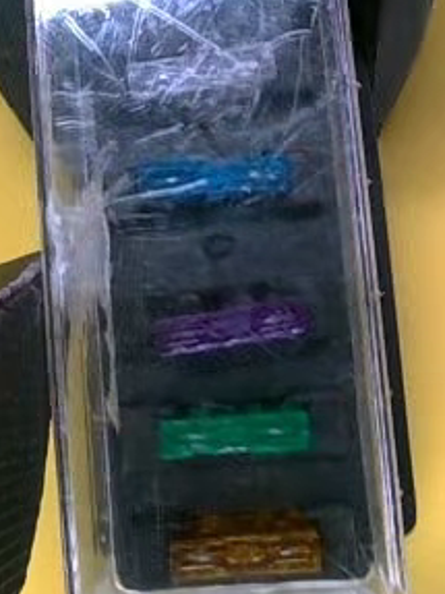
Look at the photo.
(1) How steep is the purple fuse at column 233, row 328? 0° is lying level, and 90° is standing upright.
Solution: 0 deg
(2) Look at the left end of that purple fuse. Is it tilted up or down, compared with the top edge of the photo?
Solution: down
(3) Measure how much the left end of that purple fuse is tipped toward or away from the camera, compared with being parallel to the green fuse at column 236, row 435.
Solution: 3 deg toward the camera
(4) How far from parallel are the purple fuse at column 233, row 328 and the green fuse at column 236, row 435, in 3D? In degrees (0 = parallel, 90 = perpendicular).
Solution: 5 deg
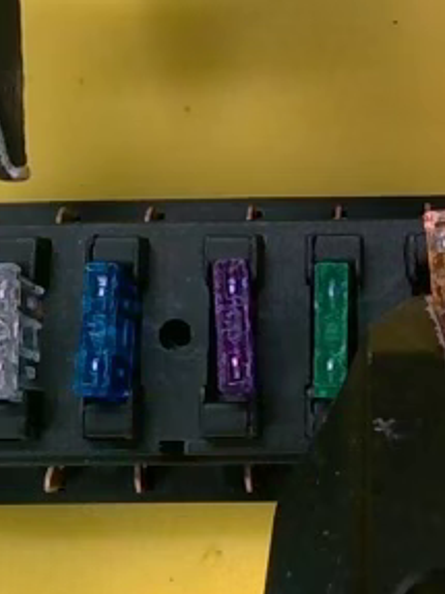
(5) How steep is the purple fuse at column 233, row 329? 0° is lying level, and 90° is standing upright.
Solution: 1 deg
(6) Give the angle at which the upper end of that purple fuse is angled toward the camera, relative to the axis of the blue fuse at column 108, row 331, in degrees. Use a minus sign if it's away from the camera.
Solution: 3
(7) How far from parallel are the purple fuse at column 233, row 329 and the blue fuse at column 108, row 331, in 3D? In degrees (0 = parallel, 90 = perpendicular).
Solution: 4 deg
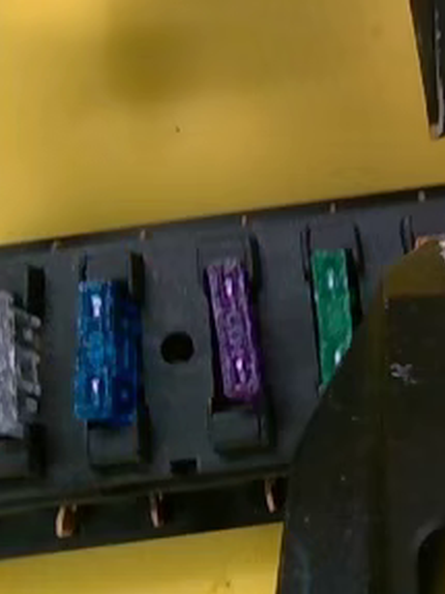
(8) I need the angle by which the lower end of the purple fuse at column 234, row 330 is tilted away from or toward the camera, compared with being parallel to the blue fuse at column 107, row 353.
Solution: 2 deg away from the camera
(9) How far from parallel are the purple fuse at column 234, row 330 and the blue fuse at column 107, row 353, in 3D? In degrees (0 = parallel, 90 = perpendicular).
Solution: 9 deg
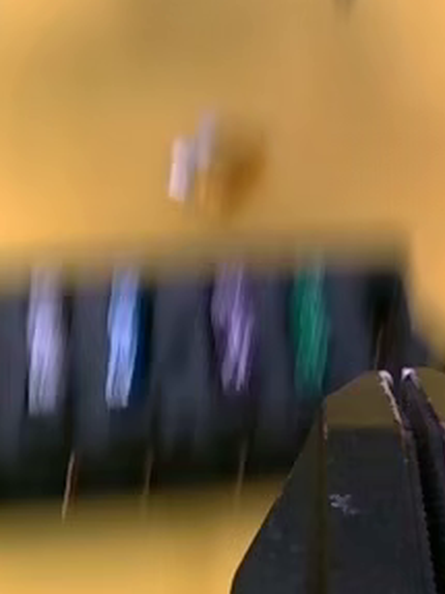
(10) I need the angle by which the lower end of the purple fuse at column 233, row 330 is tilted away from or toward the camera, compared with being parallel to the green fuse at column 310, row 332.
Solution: 0 deg
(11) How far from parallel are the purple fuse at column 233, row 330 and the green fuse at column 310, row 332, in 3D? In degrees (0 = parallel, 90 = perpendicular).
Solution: 3 deg
